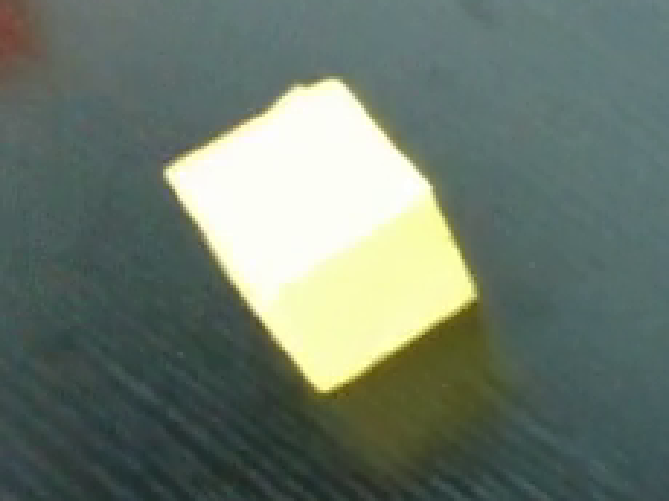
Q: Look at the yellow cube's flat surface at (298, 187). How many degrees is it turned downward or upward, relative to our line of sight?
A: Upward by 37°.
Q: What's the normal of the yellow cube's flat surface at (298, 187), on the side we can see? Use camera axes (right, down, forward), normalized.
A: x=-0.27, y=-0.55, z=-0.79
